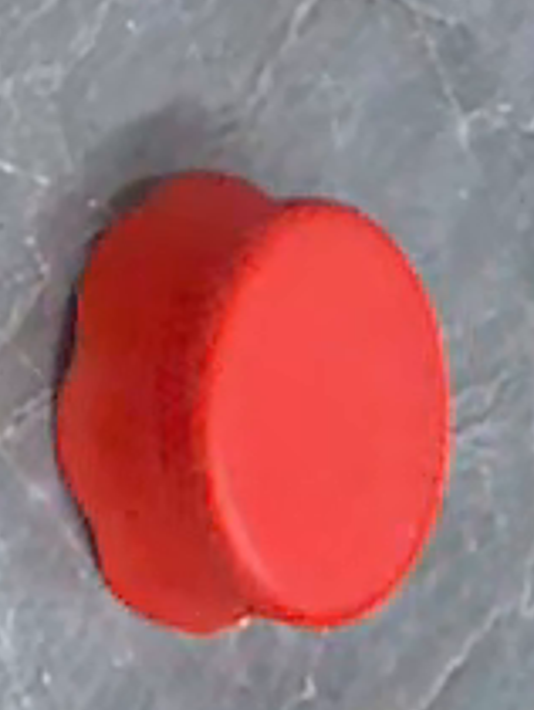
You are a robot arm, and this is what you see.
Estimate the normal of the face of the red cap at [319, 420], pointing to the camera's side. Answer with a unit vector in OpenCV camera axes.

x=0.75, y=0.05, z=-0.66

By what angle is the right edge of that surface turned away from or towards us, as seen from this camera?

Away by 50°

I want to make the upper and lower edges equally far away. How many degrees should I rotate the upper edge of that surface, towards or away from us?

Turn it away from us by 6°

